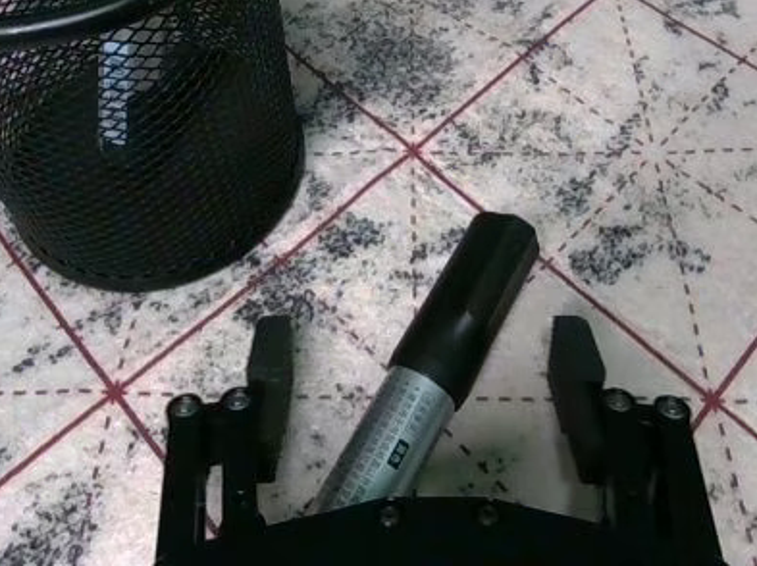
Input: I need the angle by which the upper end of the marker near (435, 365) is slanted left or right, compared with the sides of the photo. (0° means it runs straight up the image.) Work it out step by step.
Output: Ends: upper (517, 217); lower (343, 528)
Result: right by 29 degrees
